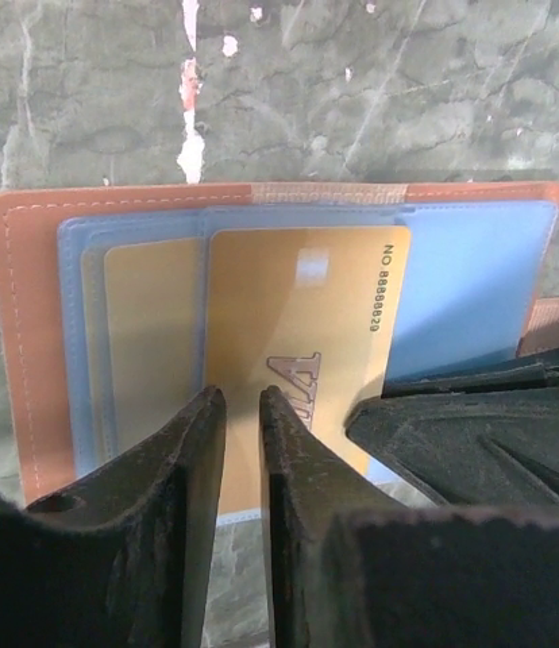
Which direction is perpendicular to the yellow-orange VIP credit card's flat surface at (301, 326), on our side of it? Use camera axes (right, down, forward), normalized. [0.38, 0.37, -0.85]
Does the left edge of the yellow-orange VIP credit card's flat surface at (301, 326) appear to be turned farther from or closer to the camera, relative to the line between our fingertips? closer
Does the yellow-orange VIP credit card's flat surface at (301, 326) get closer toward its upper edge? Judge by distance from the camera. yes
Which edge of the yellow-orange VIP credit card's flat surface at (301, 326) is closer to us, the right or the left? the left edge
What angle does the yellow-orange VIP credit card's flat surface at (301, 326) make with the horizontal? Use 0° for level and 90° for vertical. 3°
